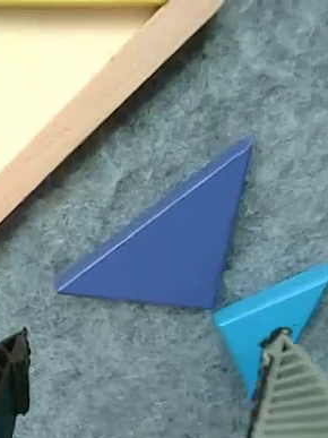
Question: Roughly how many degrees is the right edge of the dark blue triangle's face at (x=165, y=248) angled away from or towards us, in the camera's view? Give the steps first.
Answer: Normal (right, down, forward): x=0.15, y=0.26, z=-0.96
Result: 9 degrees away.

